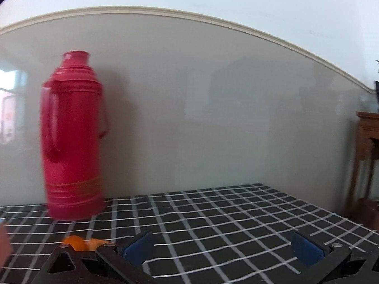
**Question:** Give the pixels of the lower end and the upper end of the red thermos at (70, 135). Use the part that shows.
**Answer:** (77, 220) and (79, 50)

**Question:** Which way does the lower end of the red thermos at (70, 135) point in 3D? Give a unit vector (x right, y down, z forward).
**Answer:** [-0.05, 1.00, 0.06]

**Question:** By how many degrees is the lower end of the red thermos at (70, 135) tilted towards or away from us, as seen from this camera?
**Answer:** away by 2 degrees

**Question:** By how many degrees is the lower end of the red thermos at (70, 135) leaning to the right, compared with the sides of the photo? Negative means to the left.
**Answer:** -1

